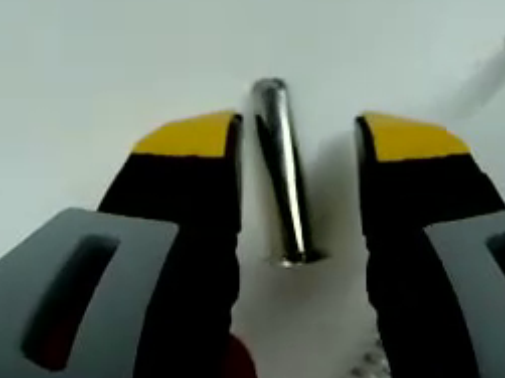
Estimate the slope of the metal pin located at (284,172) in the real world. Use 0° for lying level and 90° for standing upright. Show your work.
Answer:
Ends: upper (268,79); lower (301,264)
Axis, lower to upper (right, down, forward): [-0.13, -0.99, 0.09]
Up: [0.16, -0.11, -0.98]
Result: 0°
